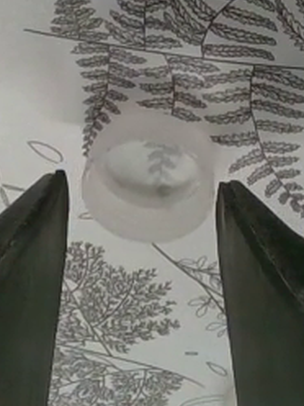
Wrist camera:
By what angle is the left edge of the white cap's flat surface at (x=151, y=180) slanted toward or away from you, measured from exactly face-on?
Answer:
6° away from me
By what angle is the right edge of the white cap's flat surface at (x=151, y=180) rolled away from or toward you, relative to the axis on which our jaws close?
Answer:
4° toward me
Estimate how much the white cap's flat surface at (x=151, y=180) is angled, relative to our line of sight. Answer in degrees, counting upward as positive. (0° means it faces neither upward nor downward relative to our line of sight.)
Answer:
-39
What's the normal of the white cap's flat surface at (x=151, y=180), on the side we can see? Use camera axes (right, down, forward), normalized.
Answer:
x=-0.08, y=0.66, z=-0.75
